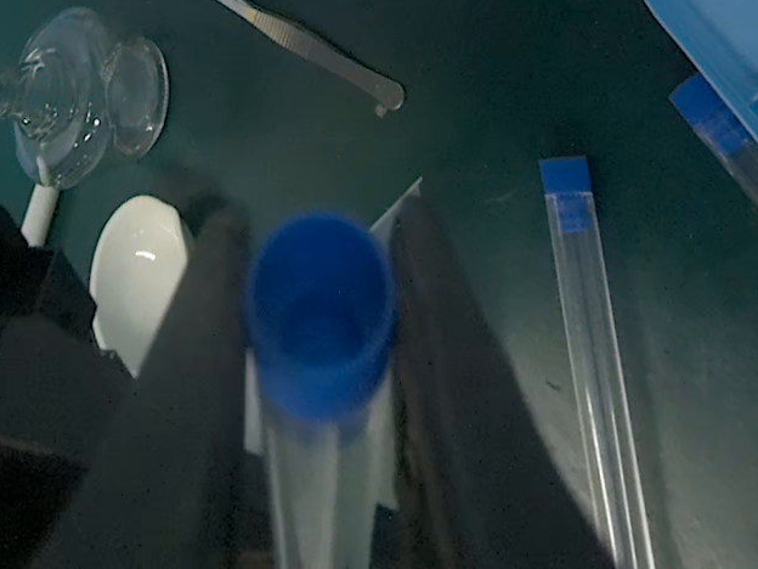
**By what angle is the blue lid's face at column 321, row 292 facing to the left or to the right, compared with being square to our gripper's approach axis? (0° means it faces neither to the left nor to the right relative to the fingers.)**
0°

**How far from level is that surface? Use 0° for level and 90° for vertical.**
45°

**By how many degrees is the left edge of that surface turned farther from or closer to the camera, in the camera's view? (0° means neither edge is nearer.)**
Closer to the camera by 2°

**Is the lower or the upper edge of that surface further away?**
The lower edge

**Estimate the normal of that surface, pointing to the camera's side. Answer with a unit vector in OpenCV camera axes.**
x=0.09, y=0.44, z=-0.89

